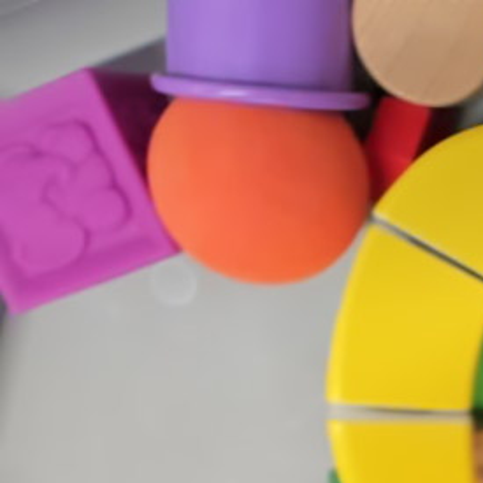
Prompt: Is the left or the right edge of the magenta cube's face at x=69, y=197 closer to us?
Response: the right edge

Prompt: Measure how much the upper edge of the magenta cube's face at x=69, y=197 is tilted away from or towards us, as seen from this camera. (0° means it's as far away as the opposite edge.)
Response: towards us by 4°

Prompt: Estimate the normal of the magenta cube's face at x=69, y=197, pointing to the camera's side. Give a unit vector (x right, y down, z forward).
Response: (-0.31, 0.09, -0.95)

